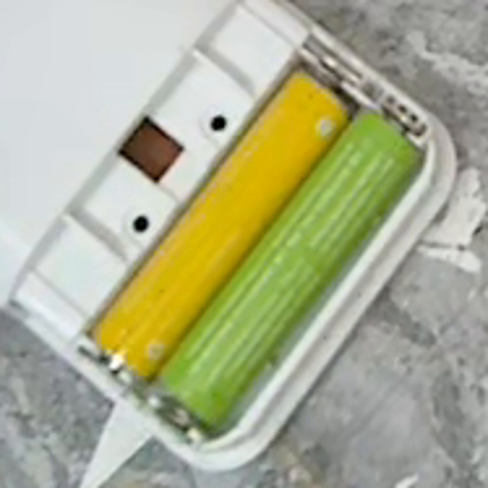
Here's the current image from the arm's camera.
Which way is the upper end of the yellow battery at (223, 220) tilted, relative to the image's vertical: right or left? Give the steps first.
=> Ends: upper (326, 85); lower (116, 362)
Result: right
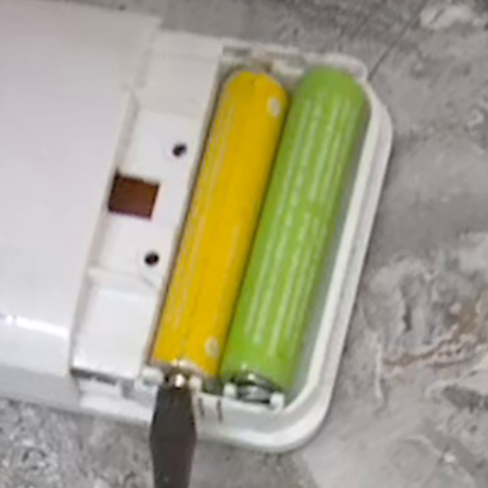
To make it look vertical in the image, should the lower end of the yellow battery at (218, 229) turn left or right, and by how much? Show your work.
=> Ends: lower (176, 373); upper (264, 72)
Result: turn it right by 16°
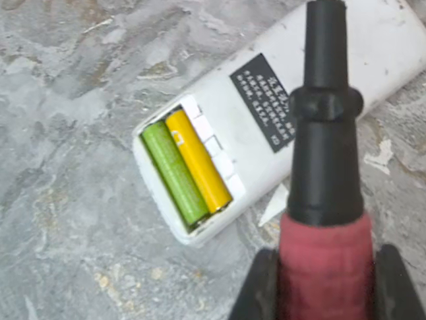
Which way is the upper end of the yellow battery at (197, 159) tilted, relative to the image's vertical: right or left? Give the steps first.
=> Ends: upper (173, 112); lower (222, 209)
Result: left
